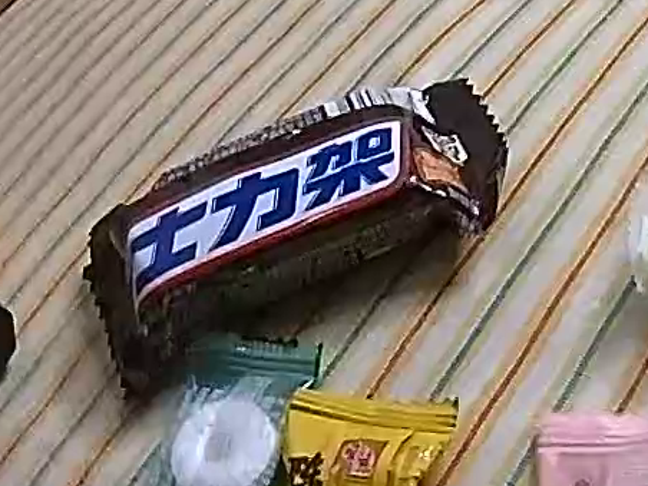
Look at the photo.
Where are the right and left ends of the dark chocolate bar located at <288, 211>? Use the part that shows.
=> <495, 120> and <86, 310>
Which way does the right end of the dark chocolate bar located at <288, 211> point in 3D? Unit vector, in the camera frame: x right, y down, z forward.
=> x=0.91, y=-0.41, z=0.03
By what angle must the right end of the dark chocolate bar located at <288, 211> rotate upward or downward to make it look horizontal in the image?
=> turn it 25° down
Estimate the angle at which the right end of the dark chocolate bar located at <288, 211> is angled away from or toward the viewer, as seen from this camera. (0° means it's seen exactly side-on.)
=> 1° away
